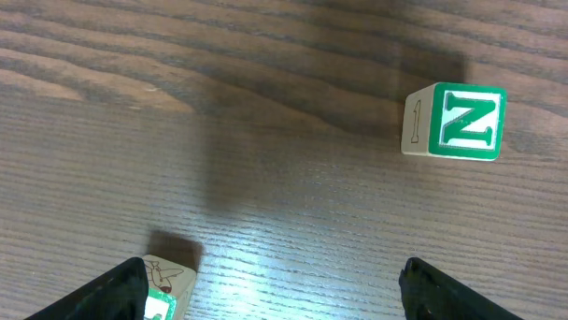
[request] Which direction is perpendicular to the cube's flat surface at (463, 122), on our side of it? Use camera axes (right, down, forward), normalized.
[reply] (-0.04, 0.04, -1.00)
